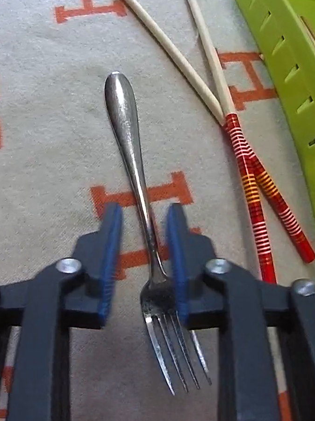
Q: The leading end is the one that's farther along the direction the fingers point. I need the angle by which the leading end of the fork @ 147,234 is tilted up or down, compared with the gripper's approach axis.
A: up by 54°
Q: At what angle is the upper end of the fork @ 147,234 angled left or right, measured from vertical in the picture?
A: left by 11°
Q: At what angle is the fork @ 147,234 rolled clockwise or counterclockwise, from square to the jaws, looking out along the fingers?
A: counterclockwise by 13°
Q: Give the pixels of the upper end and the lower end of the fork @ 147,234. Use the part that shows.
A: 117,71 and 180,393
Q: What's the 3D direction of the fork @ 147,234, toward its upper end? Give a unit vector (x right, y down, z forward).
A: (-0.19, -0.98, 0.07)
